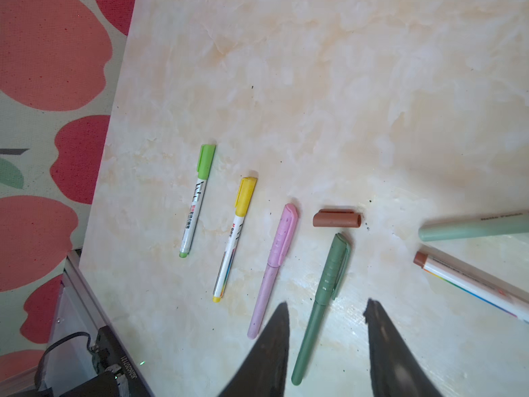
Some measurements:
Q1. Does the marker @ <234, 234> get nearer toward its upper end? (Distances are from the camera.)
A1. Yes

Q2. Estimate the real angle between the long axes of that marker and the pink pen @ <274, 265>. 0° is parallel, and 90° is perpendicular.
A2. 3°

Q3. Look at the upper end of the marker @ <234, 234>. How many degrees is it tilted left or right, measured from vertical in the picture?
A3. 15° right

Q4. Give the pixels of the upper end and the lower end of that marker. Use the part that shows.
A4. <250, 176> and <216, 302>

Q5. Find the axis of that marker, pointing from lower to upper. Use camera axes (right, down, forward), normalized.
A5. (0.26, -0.93, -0.26)

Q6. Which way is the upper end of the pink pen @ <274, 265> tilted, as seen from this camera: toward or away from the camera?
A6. Toward the camera

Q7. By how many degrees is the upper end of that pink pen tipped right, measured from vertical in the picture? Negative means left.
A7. 18

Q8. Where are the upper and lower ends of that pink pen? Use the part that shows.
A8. <293, 204> and <249, 338>

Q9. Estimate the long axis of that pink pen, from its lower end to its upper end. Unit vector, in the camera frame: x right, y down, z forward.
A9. (0.28, -0.91, -0.30)

